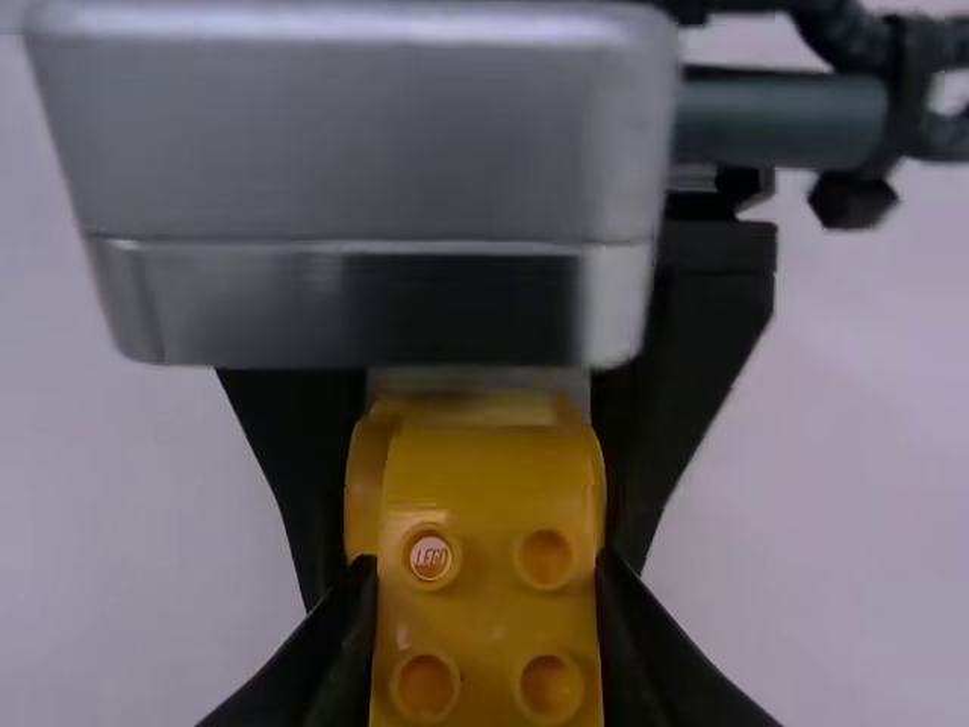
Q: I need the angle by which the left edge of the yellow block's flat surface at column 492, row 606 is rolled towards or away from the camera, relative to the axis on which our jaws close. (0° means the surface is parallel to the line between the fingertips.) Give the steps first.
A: Normal (right, down, forward): [0.05, -0.30, -0.95]
Line between the fingertips: [1.00, -0.01, -0.01]
Result: Towards the camera by 4°.
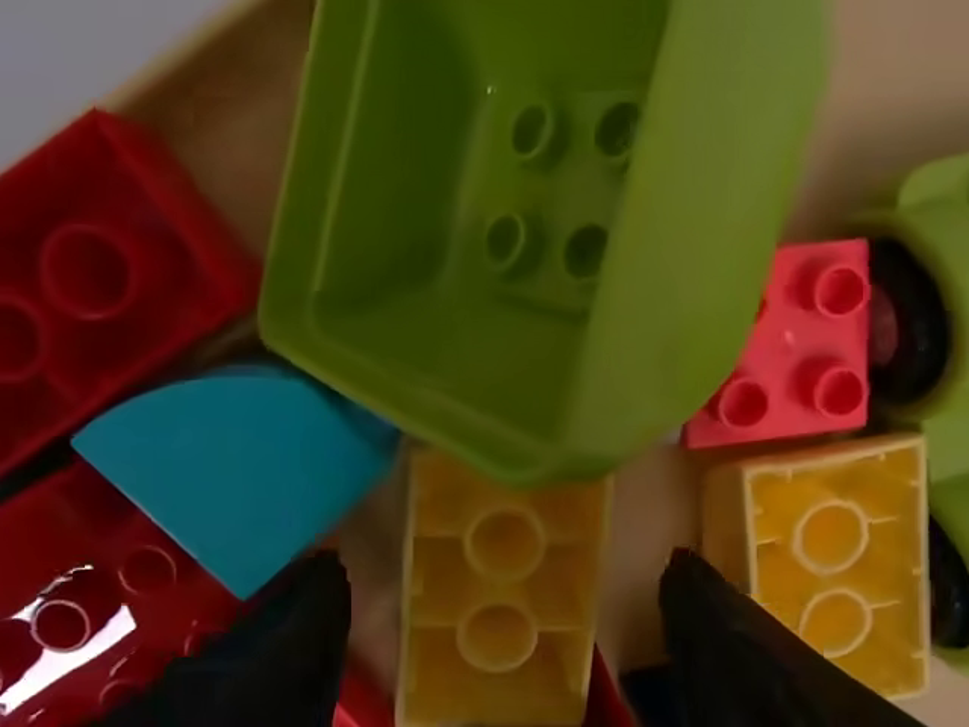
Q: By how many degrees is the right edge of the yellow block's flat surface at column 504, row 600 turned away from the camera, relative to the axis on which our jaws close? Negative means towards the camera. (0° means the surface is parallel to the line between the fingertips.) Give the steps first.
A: Normal (right, down, forward): [0.01, 0.09, -1.00]
Line between the fingertips: [1.00, -0.01, -0.03]
Result: 2
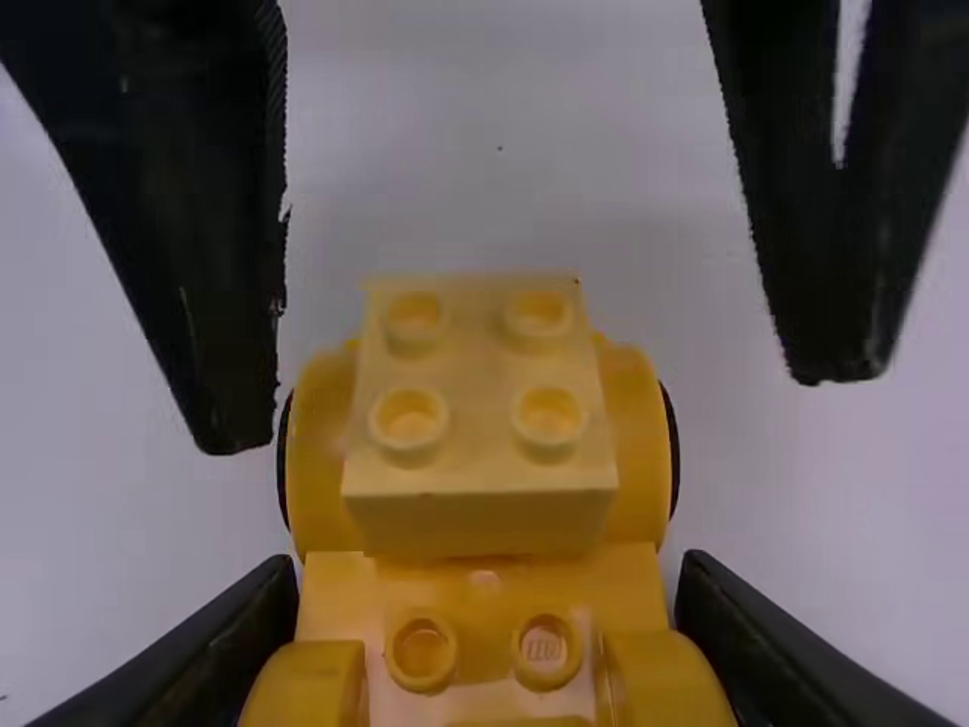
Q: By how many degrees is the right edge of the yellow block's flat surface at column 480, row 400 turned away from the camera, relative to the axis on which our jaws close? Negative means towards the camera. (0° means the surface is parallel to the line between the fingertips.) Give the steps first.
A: Normal (right, down, forward): [0.00, -0.54, -0.84]
Line between the fingertips: [1.00, -0.01, -0.01]
Result: 1
